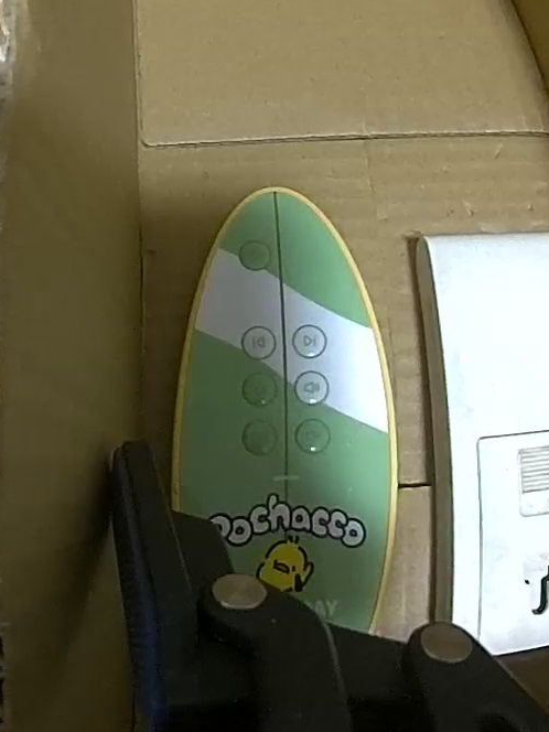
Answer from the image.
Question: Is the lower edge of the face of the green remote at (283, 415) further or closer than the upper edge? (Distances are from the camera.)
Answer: Closer.

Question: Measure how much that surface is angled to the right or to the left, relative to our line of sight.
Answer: 4 deg right.

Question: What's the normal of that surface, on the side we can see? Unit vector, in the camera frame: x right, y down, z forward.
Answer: (0.06, -0.21, -0.98)

